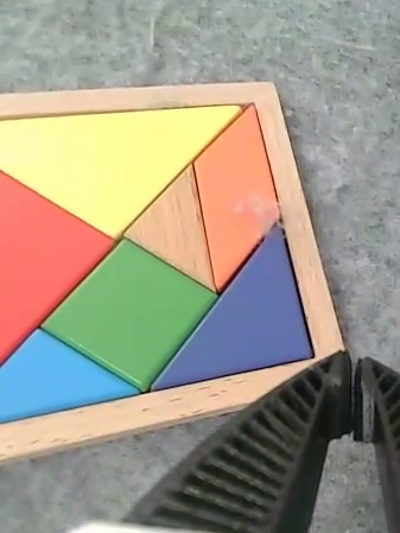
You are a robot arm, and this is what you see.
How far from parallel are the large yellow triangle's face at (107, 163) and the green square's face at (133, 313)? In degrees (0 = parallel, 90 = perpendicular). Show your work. Normal (right, down, forward): (-0.06, -0.46, -0.89)
Other normal: (-0.05, -0.44, -0.90)
Result: 1 deg
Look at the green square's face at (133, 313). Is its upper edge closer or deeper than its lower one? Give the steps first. Normal (right, down, forward): (-0.05, -0.44, -0.90)
Result: deeper
